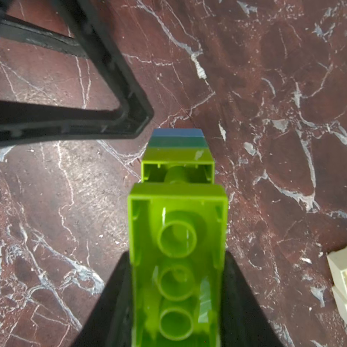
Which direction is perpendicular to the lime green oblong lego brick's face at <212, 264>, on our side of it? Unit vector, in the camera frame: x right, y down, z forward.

x=-0.07, y=0.27, z=-0.96

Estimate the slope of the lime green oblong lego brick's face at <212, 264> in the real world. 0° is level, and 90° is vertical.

8 degrees

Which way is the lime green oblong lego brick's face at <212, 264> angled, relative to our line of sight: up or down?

down

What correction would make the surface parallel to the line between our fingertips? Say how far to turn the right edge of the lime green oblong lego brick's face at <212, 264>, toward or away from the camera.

turn it 3 degrees away from the camera

